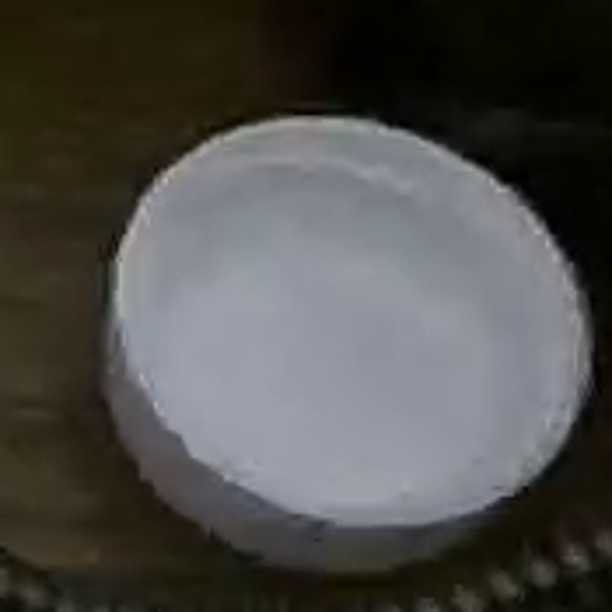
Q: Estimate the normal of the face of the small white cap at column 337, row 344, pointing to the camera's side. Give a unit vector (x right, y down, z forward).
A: [0.17, -0.47, -0.87]
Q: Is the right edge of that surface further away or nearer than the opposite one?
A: Further away
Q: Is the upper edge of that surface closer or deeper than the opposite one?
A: Deeper
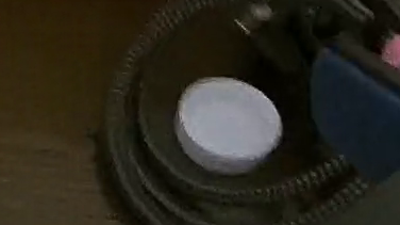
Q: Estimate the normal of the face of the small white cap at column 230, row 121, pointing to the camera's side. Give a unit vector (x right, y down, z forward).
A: [0.20, -0.60, -0.78]
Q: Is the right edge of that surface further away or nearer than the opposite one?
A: Further away
